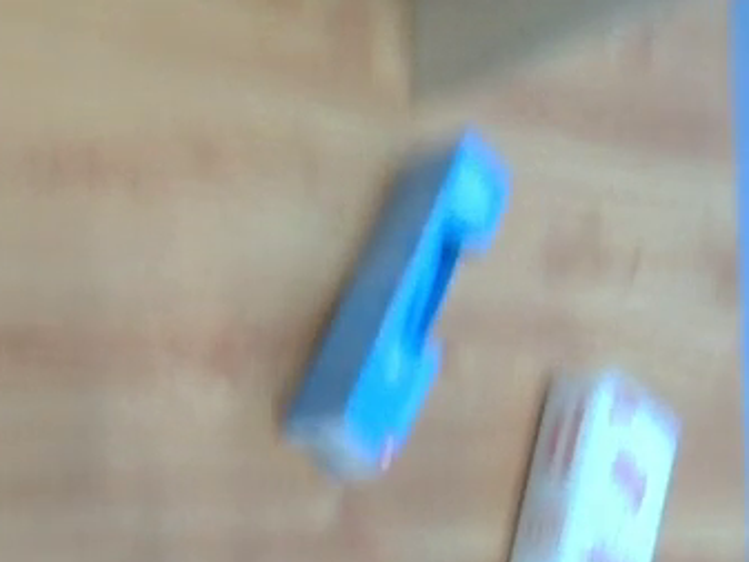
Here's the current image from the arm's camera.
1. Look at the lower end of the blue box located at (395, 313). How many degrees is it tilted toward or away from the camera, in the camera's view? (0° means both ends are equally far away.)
38 deg toward
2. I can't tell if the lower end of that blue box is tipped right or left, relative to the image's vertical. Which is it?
left
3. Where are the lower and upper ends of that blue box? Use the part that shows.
(323, 472) and (476, 134)
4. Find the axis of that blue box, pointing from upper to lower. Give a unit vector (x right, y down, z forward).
(-0.27, 0.74, -0.62)
